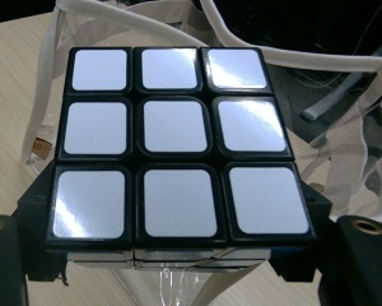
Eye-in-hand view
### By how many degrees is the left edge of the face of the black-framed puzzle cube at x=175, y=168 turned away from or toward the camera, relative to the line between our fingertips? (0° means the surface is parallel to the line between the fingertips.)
Away by 1°

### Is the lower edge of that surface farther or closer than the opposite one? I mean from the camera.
Closer

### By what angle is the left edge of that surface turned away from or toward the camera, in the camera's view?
Toward by 8°

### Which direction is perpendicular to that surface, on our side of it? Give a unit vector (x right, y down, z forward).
(0.17, -0.46, -0.87)

